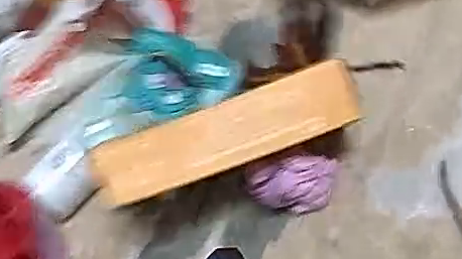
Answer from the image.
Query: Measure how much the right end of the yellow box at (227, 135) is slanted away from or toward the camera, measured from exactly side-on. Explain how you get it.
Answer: Ends: right (355, 85); left (96, 182)
Axis, left to right (right, down, forward): (0.94, -0.34, 0.00)
Result: 0°
